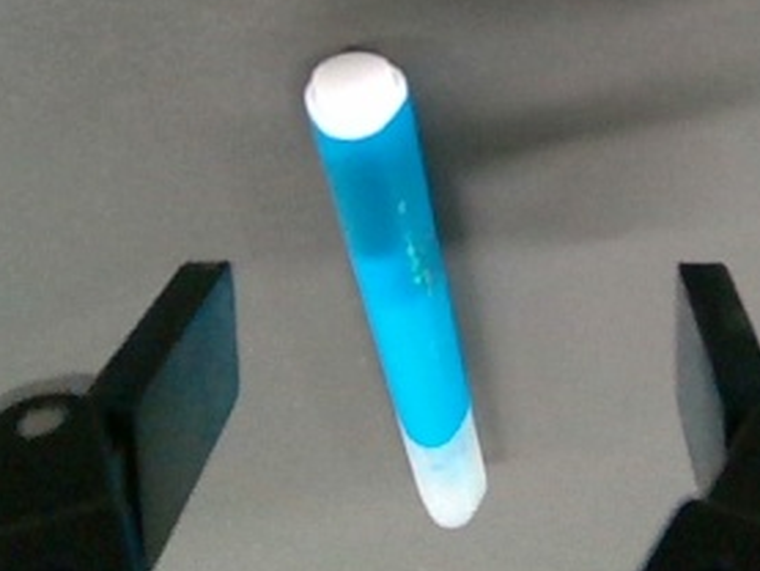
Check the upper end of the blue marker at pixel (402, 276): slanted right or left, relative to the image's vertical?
Left.
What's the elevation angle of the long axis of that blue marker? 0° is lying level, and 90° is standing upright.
1°.
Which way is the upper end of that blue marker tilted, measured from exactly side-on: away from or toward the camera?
Toward the camera.
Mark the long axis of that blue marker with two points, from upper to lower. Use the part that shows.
(351, 51) and (459, 526)
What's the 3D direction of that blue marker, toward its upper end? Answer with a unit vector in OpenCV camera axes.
[-0.16, -0.60, -0.79]
